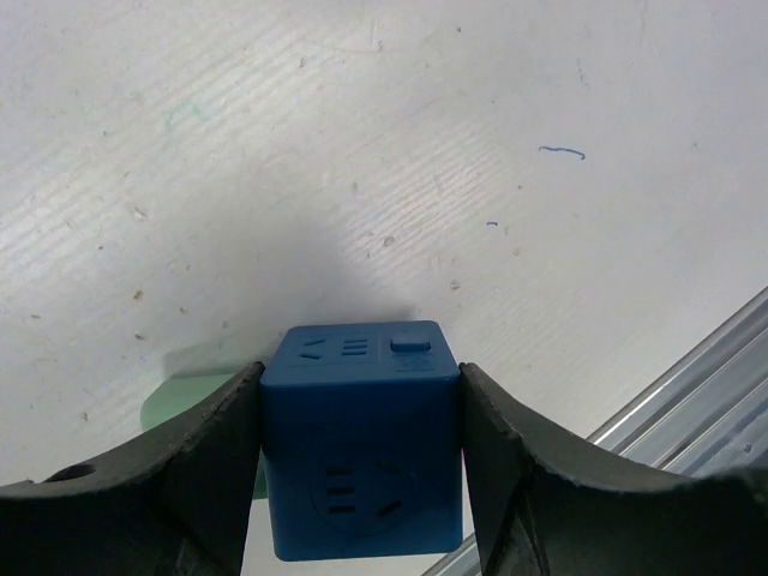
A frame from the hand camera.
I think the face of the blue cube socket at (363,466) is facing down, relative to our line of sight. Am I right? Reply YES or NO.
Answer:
YES
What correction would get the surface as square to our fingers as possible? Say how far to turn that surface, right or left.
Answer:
Turn it left by 2°.
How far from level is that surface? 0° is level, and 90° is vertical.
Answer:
14°.
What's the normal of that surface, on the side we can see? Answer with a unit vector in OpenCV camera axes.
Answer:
x=0.02, y=0.17, z=-0.99
